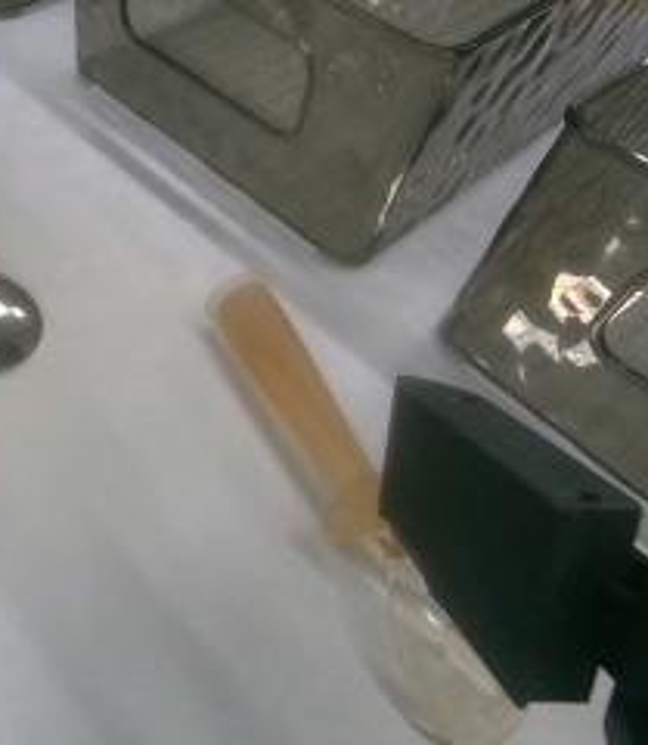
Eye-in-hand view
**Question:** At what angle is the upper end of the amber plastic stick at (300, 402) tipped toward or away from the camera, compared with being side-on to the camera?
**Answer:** away from the camera by 22°

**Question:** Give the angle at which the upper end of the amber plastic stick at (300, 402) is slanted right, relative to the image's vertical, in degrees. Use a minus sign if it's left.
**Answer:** -30

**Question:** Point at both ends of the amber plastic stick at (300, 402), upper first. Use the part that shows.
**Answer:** (230, 283) and (374, 528)

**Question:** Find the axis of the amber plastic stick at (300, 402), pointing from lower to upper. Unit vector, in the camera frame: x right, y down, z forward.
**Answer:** [-0.48, -0.79, 0.39]

